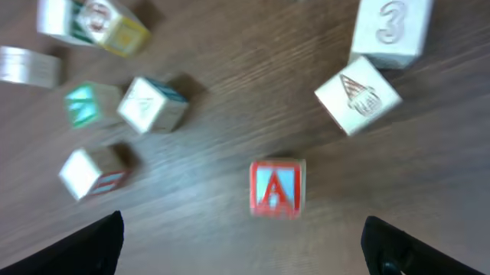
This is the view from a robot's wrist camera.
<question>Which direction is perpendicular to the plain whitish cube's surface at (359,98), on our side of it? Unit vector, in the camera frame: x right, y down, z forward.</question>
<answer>(-0.31, 0.05, -0.95)</answer>
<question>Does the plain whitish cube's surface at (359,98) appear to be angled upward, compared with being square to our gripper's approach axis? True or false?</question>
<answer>true</answer>
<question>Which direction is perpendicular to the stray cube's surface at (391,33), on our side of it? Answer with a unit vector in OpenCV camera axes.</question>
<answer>(-0.31, 0.09, -0.95)</answer>
